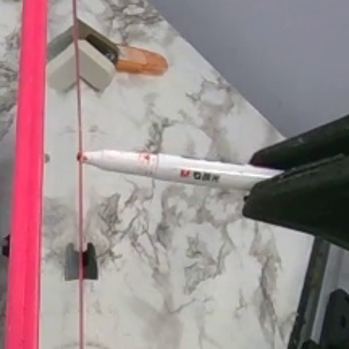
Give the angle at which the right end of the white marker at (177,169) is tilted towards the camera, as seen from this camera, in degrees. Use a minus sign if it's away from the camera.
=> -6
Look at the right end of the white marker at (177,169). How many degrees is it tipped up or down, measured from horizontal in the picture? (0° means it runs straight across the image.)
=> Down by 7°
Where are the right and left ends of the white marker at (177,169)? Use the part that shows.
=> (278,182) and (79,157)
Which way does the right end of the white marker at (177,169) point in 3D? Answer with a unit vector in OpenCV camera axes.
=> (0.99, 0.14, 0.10)
